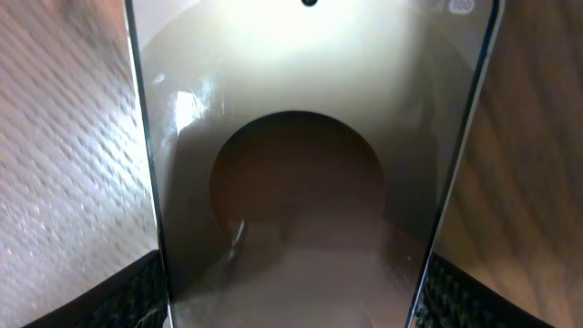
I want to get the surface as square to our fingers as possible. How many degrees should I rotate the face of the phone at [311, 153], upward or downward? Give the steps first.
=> Normal (right, down, forward): x=-0.02, y=0.32, z=-0.95
Fingers: x=0.01, y=-0.44, z=0.90
Result: Turn it down by 8 deg
